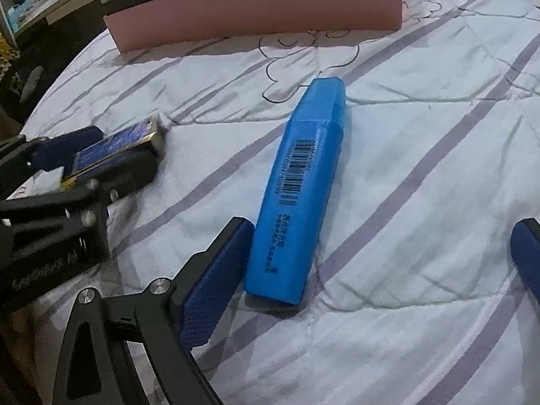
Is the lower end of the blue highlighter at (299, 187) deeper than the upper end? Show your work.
Ends: lower (272, 299); upper (333, 76)
Axis, upper to lower (right, down, forward): [-0.29, 0.90, -0.32]
Result: No

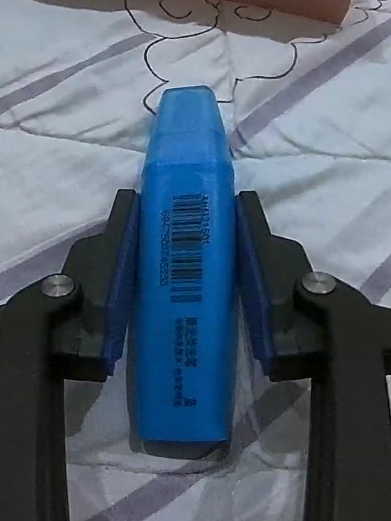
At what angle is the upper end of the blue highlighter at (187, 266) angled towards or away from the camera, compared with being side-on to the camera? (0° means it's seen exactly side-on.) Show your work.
Ends: upper (189, 86); lower (185, 443)
Axis, lower to upper (right, down, forward): [0.00, -0.97, 0.24]
Result: Away by 16°

